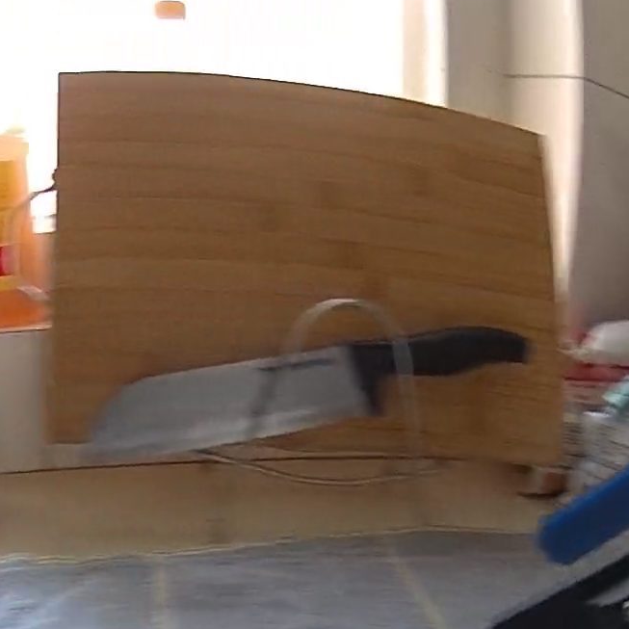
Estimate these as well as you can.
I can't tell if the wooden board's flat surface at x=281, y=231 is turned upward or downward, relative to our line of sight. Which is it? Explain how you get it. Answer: Normal (right, down, forward): (0.28, -0.17, -0.94)
Result: Up
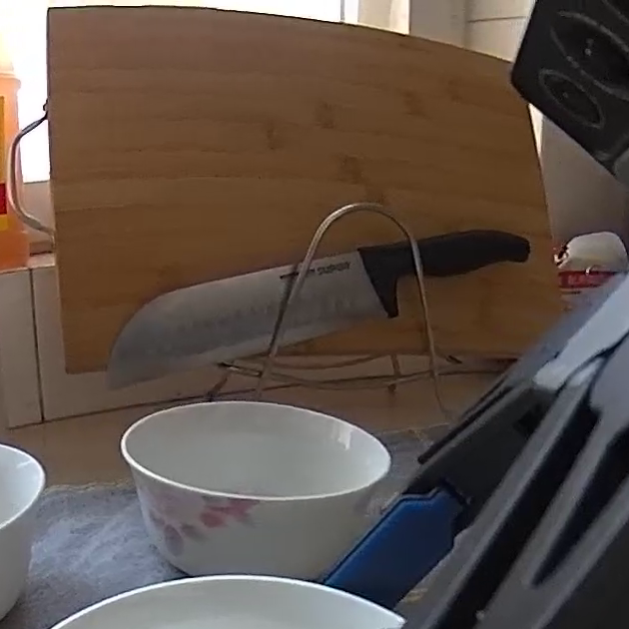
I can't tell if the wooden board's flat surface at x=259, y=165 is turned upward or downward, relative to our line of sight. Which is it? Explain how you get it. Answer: Normal (right, down, forward): (0.40, -0.18, -0.90)
Result: Up
